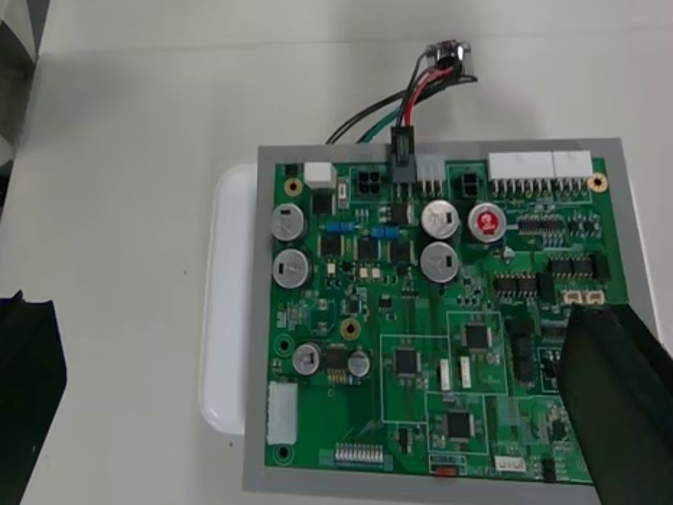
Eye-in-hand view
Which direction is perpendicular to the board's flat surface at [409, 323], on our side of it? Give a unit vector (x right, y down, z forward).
[-0.12, -0.02, -0.99]
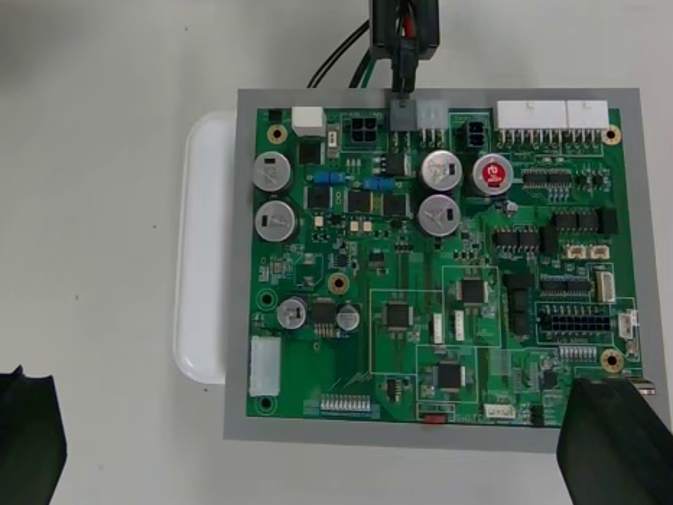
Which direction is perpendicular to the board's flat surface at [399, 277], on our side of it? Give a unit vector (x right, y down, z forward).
[-0.05, 0.05, -1.00]
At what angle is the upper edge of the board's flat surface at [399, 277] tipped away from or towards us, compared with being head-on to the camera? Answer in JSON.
{"direction": "towards", "degrees": 5}
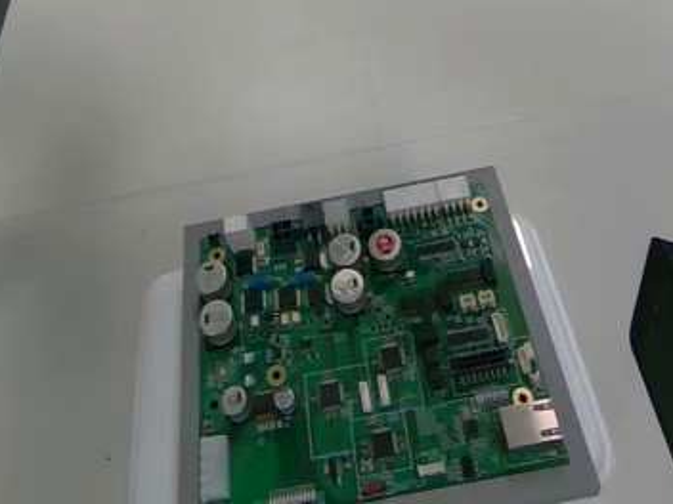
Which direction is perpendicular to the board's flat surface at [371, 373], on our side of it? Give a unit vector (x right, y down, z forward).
[-0.14, -0.40, -0.90]
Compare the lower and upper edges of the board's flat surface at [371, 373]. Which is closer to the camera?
the lower edge
